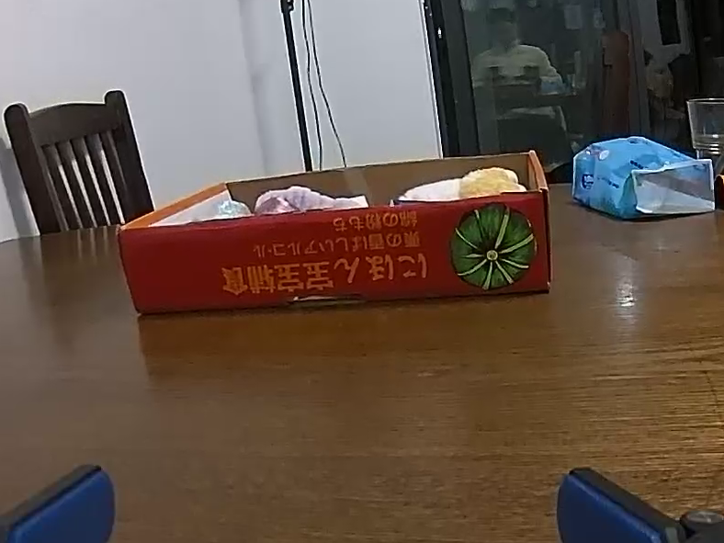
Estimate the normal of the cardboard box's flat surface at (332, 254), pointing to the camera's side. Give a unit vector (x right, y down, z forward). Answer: x=-0.19, y=0.31, z=-0.93
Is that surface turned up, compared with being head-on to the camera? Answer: Nope.
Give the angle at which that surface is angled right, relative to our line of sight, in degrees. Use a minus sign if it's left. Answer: -14
